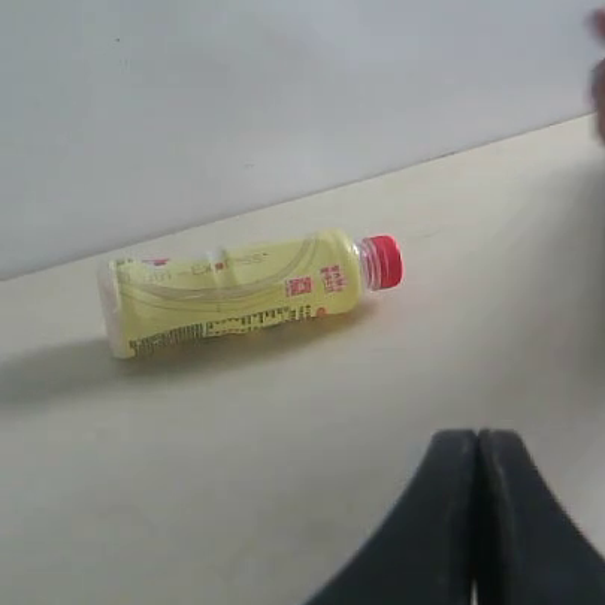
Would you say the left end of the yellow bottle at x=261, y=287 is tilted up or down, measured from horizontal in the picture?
down
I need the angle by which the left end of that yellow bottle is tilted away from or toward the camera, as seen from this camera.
8° toward
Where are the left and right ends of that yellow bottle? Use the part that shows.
x=104, y=323 and x=401, y=255
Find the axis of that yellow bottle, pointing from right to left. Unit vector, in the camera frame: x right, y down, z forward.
x=-0.96, y=0.24, z=-0.18
